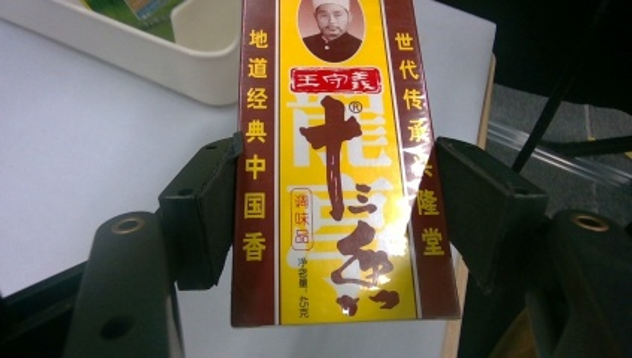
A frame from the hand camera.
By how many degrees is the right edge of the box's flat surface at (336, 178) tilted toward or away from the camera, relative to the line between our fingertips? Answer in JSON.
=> {"direction": "away", "degrees": 4}
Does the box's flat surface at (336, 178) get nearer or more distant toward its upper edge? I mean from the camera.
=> More distant.
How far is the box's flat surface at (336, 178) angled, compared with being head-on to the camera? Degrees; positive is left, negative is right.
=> -8
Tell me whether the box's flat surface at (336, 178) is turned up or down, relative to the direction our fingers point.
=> Up.
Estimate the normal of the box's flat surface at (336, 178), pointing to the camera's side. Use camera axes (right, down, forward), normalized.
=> [0.07, -0.29, -0.95]
